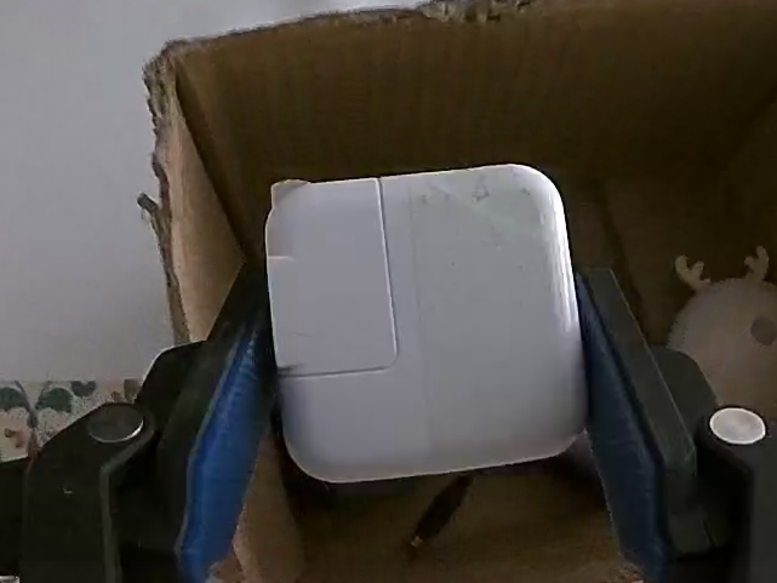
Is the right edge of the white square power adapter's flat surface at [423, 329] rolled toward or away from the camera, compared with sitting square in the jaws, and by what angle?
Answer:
0 degrees
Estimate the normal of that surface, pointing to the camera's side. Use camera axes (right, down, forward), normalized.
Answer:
x=-0.02, y=-0.01, z=-1.00
